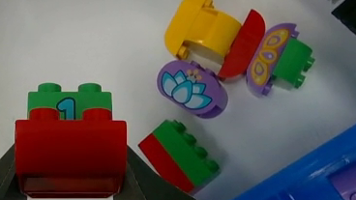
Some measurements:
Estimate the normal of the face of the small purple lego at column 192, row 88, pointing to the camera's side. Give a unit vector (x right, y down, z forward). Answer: [-0.32, -0.18, -0.93]
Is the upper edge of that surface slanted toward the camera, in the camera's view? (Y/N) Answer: N
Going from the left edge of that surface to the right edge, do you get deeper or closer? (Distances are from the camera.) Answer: closer
